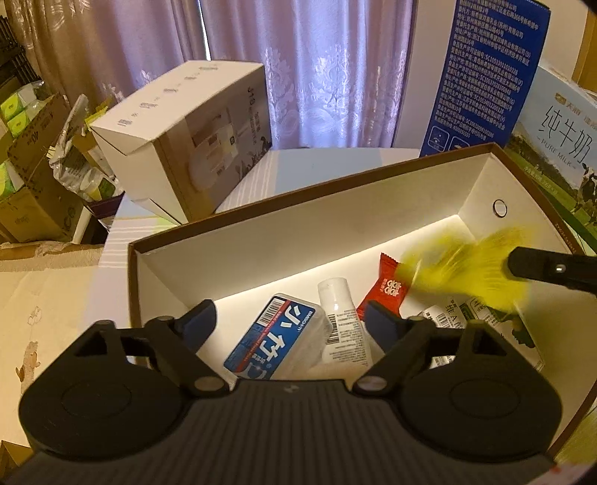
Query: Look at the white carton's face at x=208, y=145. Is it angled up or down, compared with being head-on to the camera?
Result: down
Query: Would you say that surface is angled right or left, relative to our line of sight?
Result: right
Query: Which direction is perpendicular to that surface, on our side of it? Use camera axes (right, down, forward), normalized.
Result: (0.89, 0.36, -0.28)
